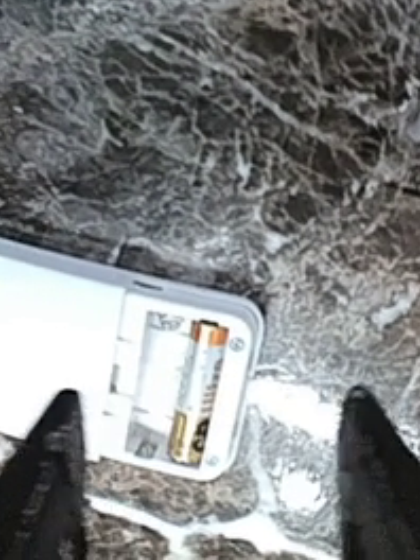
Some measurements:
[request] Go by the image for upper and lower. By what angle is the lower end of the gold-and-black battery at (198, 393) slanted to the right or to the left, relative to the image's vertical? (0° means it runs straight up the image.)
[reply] Left by 13 degrees
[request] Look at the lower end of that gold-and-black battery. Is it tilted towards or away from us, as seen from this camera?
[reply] Away
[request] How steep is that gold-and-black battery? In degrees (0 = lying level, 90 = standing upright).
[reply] 0 degrees
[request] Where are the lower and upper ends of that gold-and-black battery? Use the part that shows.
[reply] (181, 463) and (213, 323)
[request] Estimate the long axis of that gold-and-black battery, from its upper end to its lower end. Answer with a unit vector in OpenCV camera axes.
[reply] x=-0.20, y=0.93, z=0.31
